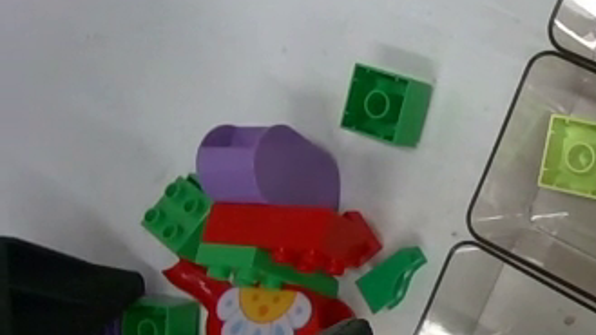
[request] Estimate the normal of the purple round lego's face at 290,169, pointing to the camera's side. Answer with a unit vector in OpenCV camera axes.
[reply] x=0.79, y=-0.05, z=-0.61
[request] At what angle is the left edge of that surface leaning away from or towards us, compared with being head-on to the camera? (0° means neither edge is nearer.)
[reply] 52° towards us.
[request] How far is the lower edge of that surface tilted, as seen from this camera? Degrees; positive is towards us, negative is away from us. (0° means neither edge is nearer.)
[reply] 5
